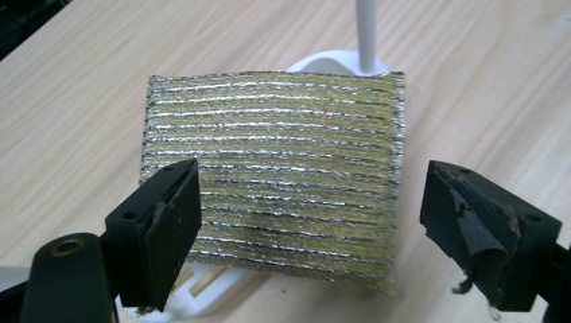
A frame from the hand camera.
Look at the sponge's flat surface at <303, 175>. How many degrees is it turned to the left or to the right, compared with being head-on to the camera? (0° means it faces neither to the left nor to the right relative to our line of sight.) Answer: 3° to the left
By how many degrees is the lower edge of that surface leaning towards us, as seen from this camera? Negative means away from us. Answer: 4
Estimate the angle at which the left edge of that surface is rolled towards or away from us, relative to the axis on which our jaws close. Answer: 7° away from us
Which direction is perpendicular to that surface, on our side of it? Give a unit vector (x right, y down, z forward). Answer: x=-0.12, y=-0.12, z=-0.99
